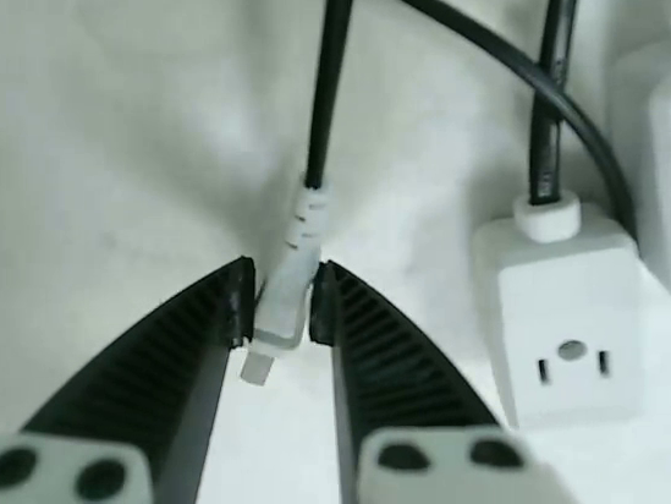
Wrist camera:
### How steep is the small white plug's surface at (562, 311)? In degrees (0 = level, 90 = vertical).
6°

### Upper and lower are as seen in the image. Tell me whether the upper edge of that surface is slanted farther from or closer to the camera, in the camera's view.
Closer

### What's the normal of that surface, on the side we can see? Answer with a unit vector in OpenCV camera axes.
(-0.01, 0.48, -0.88)

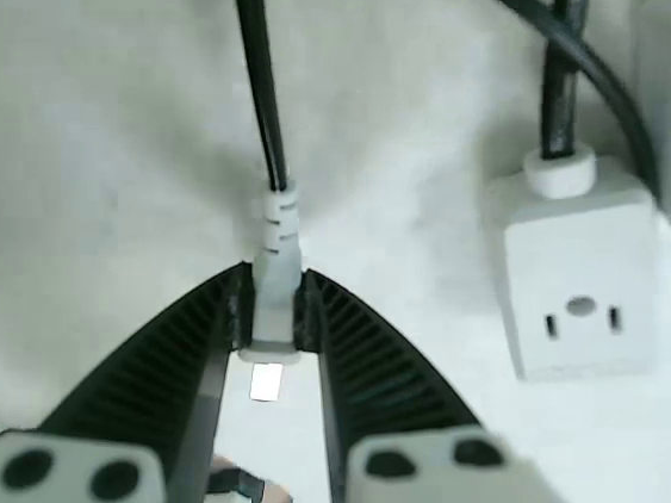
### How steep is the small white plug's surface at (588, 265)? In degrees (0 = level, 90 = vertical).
7°

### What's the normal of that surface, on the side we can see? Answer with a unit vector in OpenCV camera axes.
(-0.09, 0.56, -0.82)

